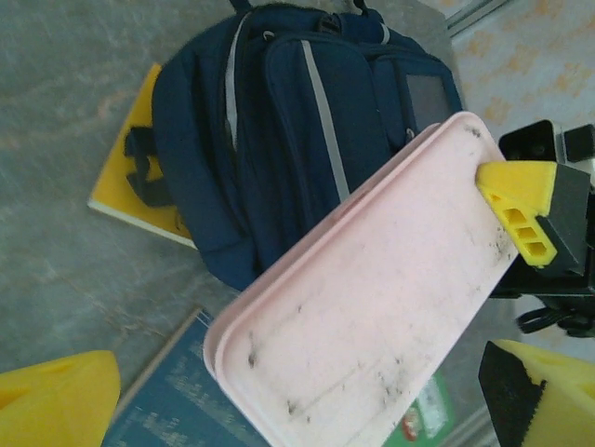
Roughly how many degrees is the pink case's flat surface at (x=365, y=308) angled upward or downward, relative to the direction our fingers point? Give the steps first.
Normal (right, down, forward): [0.40, -0.14, -0.90]
Fingers: [0.00, -0.43, 0.90]
Result: Up by 34 degrees.
